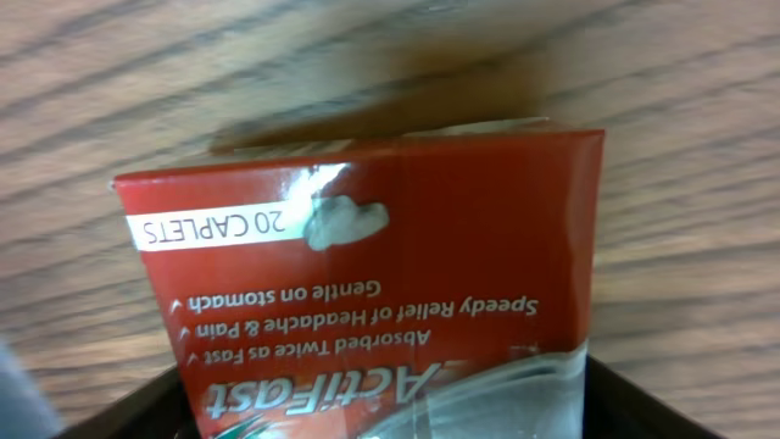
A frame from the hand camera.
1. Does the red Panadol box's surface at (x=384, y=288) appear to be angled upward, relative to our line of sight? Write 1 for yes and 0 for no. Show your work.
Normal (right, down, forward): [0.00, 0.29, -0.96]
Result: 0
